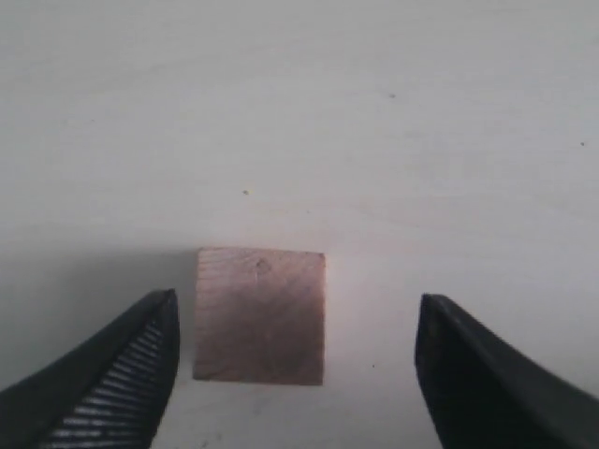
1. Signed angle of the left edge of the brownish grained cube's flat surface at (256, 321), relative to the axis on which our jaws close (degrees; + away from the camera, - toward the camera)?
1
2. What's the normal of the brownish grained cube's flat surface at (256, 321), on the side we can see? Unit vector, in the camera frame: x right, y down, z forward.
x=-0.01, y=-0.13, z=-0.99
